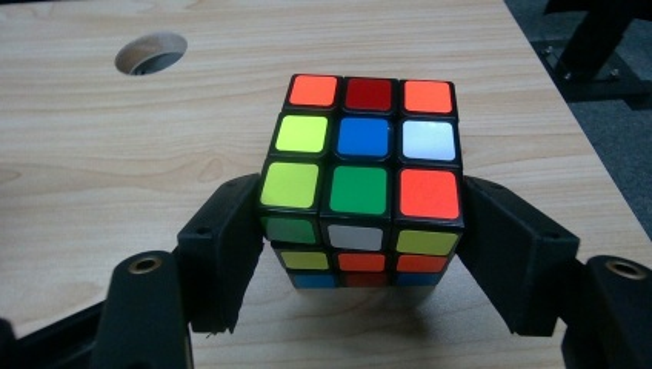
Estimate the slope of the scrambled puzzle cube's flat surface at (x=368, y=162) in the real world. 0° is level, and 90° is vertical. 4°
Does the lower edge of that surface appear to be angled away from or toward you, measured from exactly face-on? Toward
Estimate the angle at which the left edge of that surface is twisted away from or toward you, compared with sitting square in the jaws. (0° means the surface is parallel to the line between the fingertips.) 3° away
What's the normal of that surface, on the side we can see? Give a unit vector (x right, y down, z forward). [-0.03, -0.50, -0.86]
